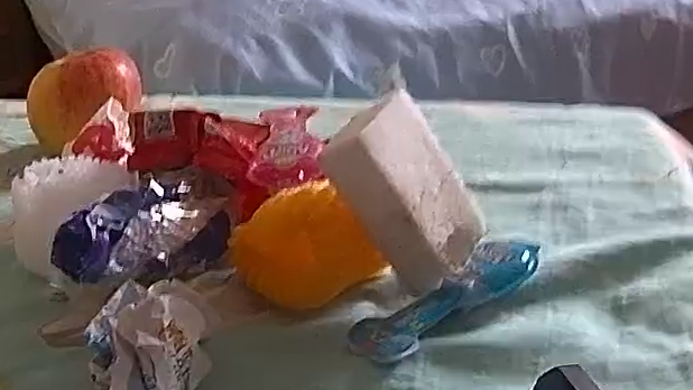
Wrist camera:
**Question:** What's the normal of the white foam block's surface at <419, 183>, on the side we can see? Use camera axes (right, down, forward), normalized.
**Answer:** (0.68, -0.27, -0.69)

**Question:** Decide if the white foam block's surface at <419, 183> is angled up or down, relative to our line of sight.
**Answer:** Up

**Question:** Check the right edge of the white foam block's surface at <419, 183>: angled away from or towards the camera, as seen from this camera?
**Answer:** Away from the camera

